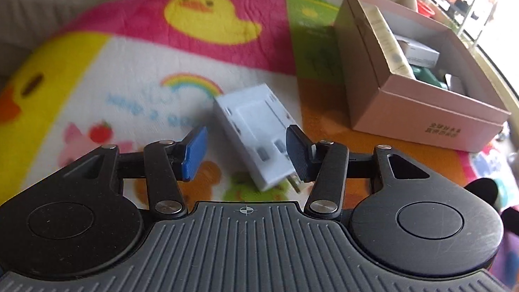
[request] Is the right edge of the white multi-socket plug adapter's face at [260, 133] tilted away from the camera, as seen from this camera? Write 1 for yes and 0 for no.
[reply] 1
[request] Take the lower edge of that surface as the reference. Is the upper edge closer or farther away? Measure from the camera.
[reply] farther away
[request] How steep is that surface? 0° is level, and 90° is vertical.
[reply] 3°
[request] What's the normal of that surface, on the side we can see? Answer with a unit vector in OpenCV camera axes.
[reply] [0.26, -0.50, -0.82]
